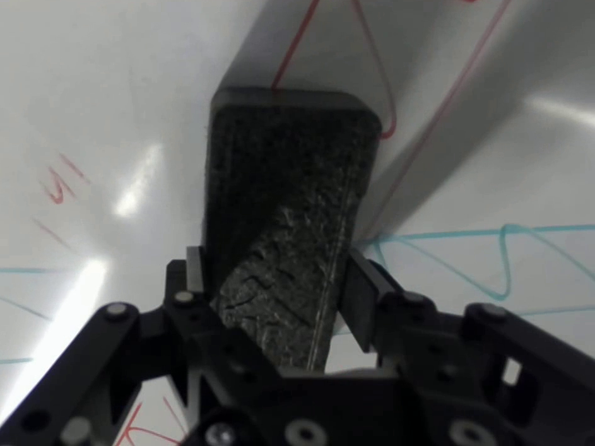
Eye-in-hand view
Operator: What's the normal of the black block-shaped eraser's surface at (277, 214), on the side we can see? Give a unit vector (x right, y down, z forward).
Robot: (0.18, 0.39, -0.90)
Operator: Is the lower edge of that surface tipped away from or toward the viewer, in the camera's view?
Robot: away from the viewer
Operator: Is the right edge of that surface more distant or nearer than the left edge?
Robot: more distant
